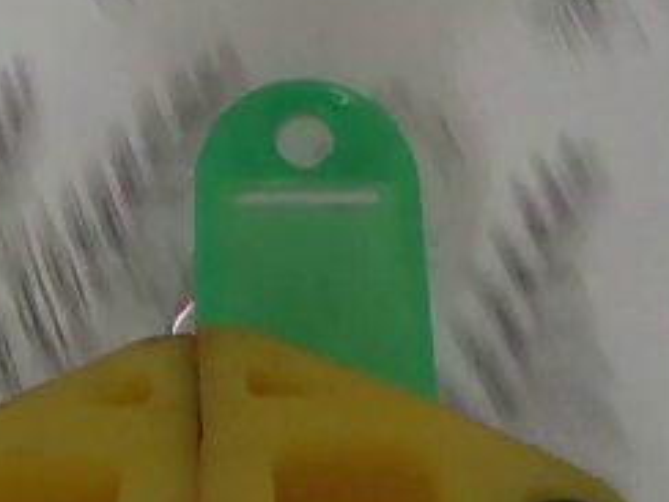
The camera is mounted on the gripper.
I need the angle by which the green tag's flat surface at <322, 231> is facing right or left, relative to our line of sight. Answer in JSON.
{"direction": "right", "degrees": 8}

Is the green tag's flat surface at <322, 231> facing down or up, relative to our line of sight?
up

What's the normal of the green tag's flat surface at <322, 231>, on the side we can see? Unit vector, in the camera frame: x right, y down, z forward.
(0.15, -0.15, -0.98)

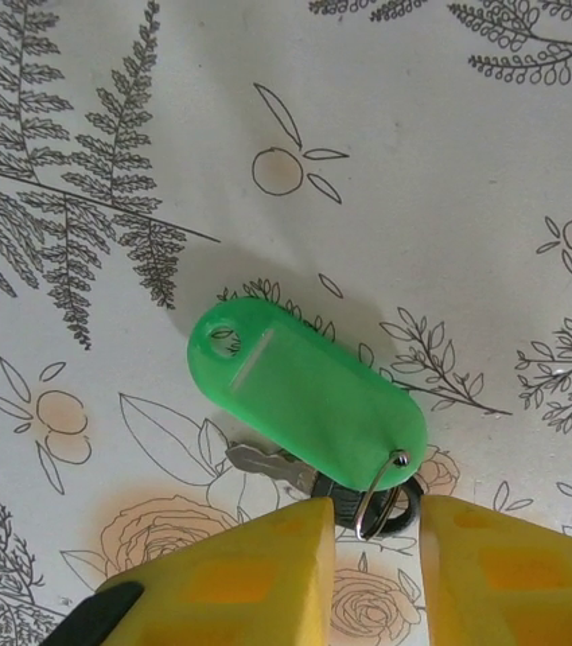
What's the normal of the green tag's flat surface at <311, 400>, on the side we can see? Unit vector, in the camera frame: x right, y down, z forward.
(-0.13, 0.21, -0.97)

